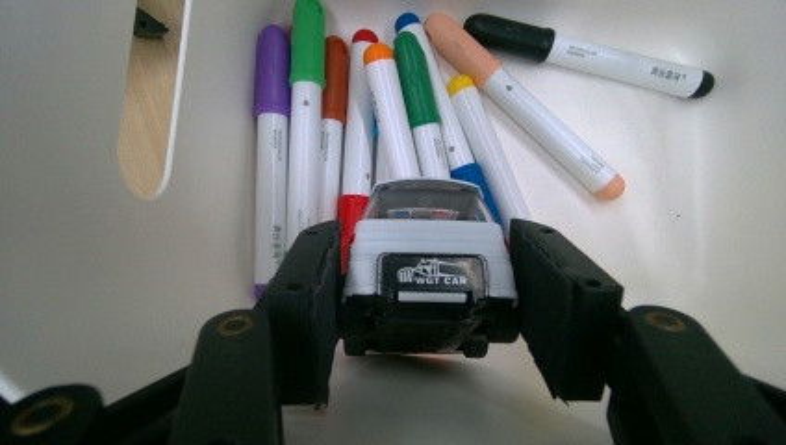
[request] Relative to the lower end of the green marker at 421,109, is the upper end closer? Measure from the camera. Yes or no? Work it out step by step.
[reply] Ends: upper 404,32; lower 437,179
Axis, lower to upper (right, down, forward): x=-0.20, y=-0.97, z=0.11
Result: No.
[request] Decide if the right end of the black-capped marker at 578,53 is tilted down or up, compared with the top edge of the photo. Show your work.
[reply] Ends: right 712,89; left 464,23
Result: Down.
